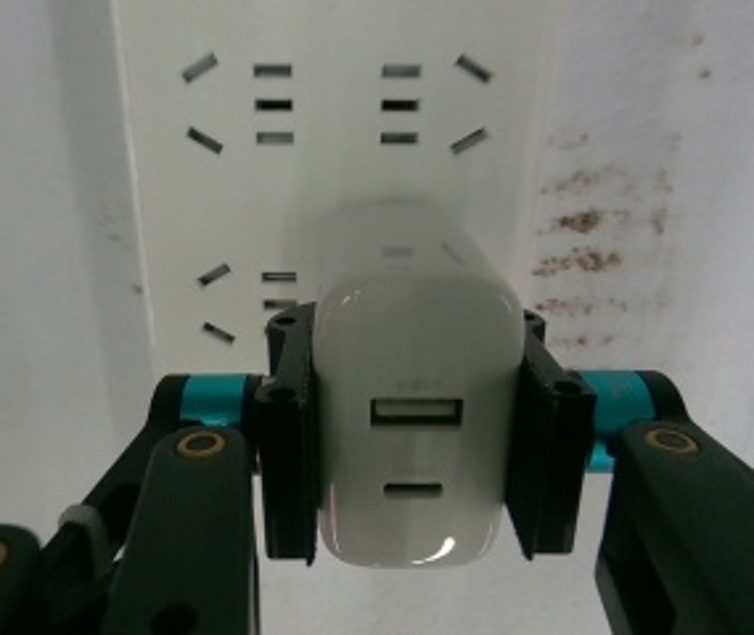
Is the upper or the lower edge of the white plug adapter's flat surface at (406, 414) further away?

lower

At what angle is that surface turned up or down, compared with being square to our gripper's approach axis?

2° down

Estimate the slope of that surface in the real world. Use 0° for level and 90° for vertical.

2°

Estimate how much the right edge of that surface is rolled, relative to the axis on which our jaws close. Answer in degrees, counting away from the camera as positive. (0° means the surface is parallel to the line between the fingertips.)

2

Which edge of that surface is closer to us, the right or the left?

left

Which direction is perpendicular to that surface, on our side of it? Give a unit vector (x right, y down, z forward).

(0.10, 0.34, -0.94)

